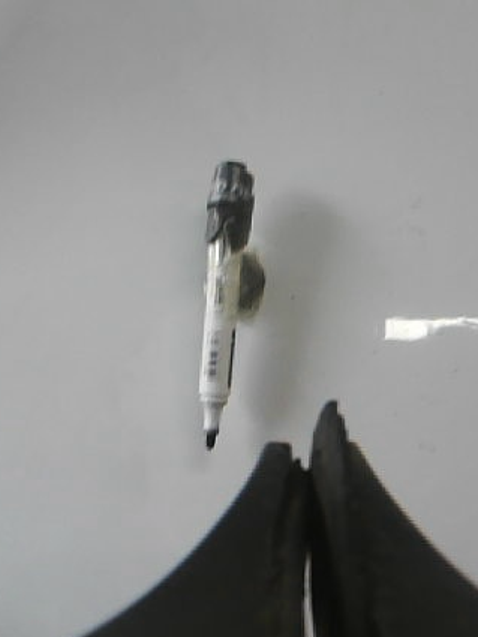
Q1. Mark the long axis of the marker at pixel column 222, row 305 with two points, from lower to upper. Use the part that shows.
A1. column 210, row 448 and column 233, row 161

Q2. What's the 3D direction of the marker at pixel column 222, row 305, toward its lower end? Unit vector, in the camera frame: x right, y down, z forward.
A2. (-0.08, 1.00, -0.01)

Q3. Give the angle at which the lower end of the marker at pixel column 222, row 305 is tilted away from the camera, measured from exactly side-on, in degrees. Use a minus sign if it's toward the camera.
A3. -1

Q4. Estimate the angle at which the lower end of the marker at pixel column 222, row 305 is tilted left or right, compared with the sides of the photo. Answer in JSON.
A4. {"direction": "left", "degrees": 5}

